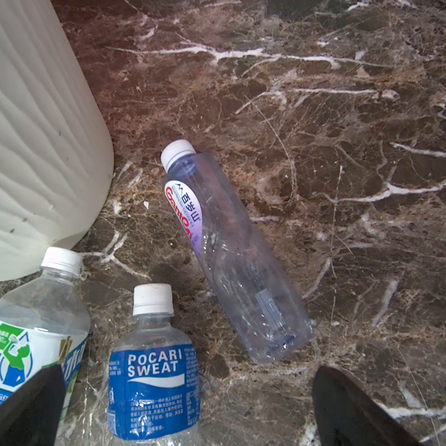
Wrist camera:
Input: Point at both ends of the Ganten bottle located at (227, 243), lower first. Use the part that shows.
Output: (286, 356) and (173, 141)
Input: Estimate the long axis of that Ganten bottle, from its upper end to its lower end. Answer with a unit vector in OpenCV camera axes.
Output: (0.47, 0.84, -0.26)
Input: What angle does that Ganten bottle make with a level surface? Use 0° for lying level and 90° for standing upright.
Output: 2 degrees.
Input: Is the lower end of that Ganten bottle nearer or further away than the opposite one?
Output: Nearer.
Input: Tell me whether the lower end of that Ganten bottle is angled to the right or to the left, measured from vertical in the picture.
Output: To the right.
